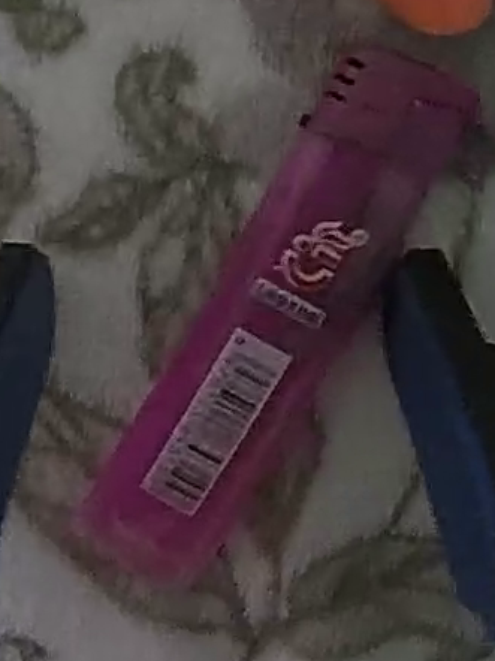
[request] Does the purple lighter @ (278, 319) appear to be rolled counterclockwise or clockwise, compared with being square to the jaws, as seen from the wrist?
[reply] clockwise
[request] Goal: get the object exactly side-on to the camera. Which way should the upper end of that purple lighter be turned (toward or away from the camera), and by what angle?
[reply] turn it 7 deg away from the camera
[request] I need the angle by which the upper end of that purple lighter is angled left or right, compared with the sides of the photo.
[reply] 31 deg right
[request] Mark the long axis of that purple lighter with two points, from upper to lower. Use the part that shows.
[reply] (427, 61) and (118, 568)
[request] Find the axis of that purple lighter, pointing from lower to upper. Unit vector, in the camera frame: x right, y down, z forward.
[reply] (0.51, -0.85, -0.14)
